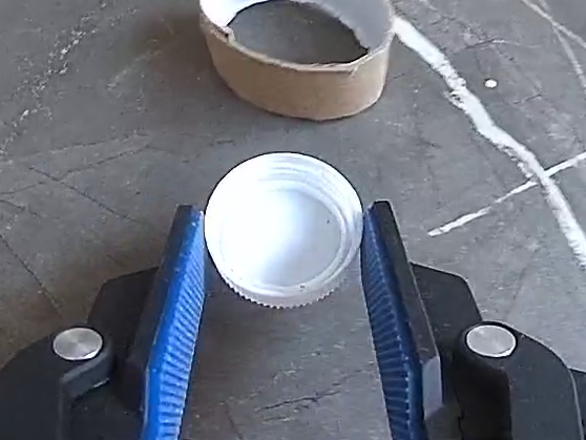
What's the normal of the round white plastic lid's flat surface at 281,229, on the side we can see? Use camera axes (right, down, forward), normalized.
(-0.05, -0.36, -0.93)
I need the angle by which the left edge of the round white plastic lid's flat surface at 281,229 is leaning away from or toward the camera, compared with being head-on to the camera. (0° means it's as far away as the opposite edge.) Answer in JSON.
{"direction": "away", "degrees": 4}
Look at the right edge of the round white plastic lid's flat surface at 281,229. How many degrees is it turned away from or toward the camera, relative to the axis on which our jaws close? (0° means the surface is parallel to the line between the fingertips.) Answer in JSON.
{"direction": "toward", "degrees": 4}
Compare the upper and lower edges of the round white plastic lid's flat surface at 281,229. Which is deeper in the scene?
upper
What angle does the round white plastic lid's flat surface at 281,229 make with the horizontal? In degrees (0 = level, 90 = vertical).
6°
